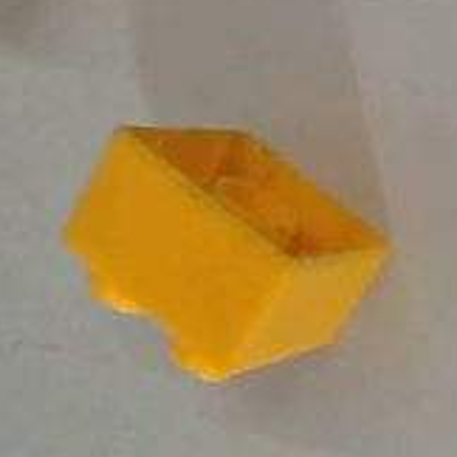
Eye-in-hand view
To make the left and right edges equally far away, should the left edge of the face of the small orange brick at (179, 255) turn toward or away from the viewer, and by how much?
turn it toward the viewer by 34 degrees
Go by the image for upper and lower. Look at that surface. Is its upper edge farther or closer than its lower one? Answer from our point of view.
closer
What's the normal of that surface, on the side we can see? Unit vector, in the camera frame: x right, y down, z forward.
x=-0.53, y=0.11, z=-0.84
